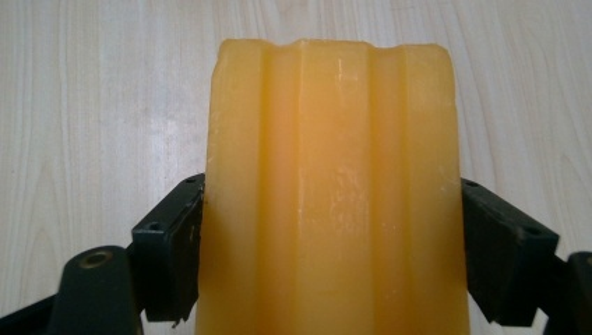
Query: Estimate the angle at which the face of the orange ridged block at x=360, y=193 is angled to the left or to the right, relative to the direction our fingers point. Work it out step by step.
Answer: Normal (right, down, forward): x=0.06, y=-0.14, z=-0.99
Fingers: x=-0.01, y=-0.31, z=0.95
Result: Right by 3°.
